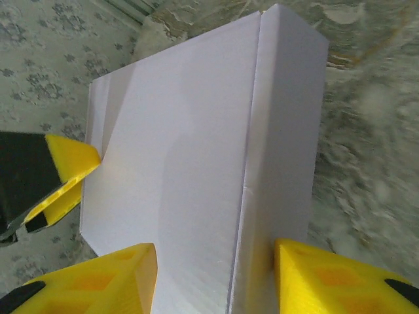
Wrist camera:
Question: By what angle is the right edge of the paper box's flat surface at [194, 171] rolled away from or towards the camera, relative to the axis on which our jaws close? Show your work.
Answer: Normal (right, down, forward): x=-0.75, y=-0.07, z=-0.66
Line between the fingertips: x=1.00, y=-0.02, z=-0.01
Result: towards by 48°

